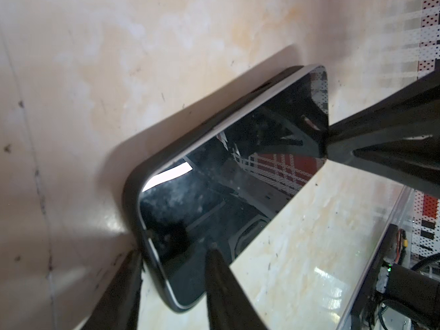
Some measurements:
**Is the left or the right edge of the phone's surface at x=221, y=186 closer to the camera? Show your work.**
Normal (right, down, forward): (0.70, 0.21, -0.68)
Result: Left

